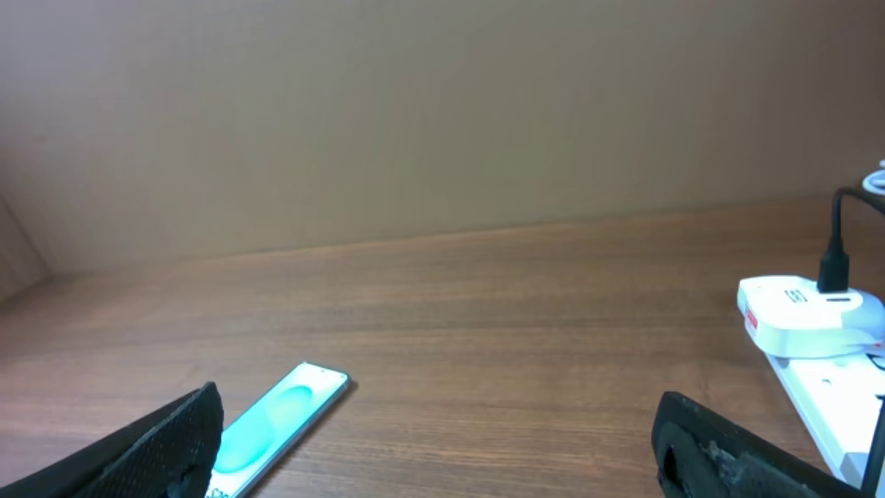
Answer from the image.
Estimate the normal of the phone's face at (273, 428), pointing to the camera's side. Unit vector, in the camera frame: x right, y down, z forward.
x=-0.22, y=-0.89, z=-0.40

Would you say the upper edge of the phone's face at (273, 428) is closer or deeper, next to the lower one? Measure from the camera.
deeper

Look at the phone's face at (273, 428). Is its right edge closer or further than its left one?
closer

